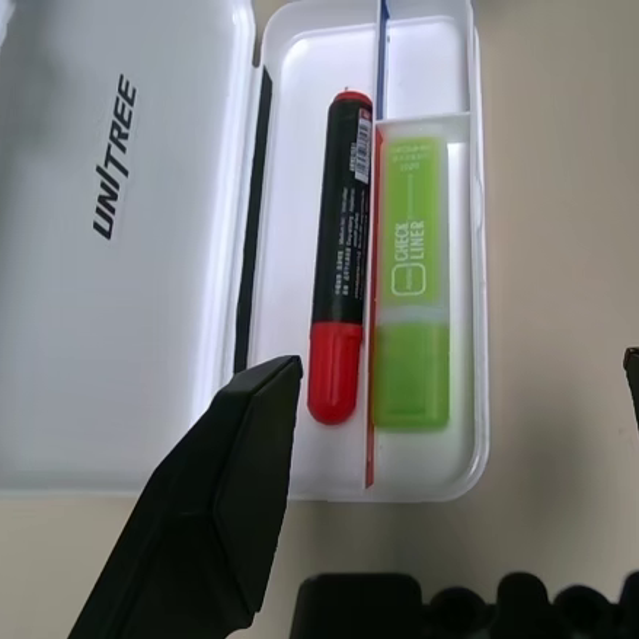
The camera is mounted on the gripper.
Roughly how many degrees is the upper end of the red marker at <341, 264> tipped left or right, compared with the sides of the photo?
4° right.

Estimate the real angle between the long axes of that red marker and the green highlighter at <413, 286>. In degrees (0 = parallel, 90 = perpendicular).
1°.

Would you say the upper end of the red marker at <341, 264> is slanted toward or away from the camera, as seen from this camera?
Away.

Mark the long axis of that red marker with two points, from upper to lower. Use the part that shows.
<352, 91> and <331, 424>

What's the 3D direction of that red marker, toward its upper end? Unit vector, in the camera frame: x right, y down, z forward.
(0.07, -0.96, 0.28)

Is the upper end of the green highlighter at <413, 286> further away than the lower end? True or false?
True.

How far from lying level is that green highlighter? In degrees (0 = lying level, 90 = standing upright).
1°.

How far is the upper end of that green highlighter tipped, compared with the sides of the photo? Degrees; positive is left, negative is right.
-1

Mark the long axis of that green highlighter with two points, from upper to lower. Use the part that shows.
<415, 135> and <412, 430>

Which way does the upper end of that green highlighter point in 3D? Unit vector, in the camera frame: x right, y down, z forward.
(0.05, -0.95, 0.29)

